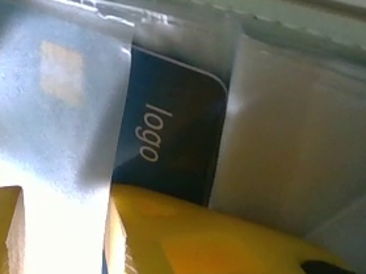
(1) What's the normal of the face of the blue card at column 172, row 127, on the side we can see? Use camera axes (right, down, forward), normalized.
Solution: x=-0.42, y=0.53, z=-0.74
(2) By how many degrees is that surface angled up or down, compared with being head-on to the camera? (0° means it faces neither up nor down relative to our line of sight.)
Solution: down by 35°
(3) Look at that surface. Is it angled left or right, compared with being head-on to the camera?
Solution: left
